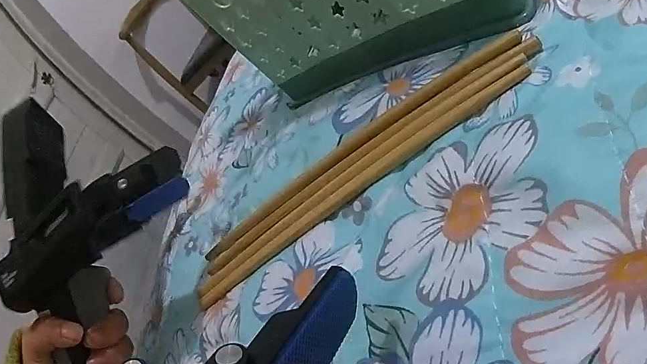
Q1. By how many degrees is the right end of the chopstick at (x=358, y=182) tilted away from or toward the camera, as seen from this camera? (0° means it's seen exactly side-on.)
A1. 32° toward

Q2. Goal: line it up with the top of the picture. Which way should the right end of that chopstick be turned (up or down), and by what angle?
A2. turn it 36° down

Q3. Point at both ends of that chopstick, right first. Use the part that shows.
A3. (x=529, y=67) and (x=199, y=305)

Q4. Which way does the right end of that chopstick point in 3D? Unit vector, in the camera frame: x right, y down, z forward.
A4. (0.71, -0.52, -0.48)

